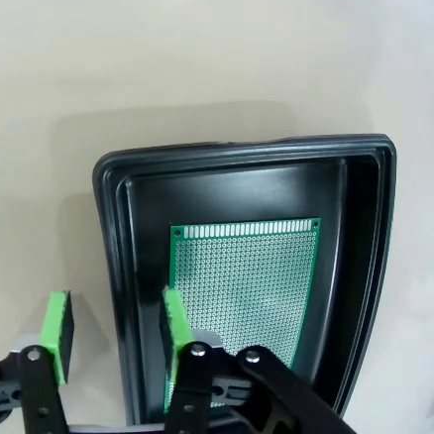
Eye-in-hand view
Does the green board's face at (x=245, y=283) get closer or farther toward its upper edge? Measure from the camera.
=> Closer.
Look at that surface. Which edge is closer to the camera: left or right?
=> The left edge.
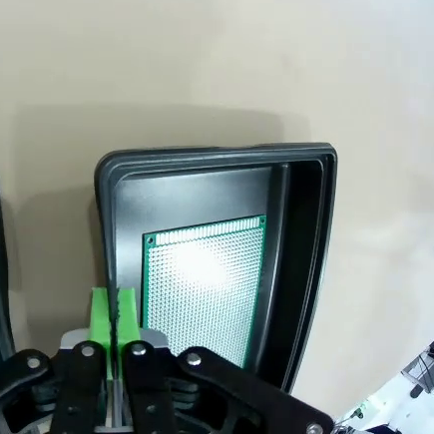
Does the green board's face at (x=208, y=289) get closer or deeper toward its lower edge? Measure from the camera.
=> Deeper.
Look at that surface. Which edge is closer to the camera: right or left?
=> The left edge.
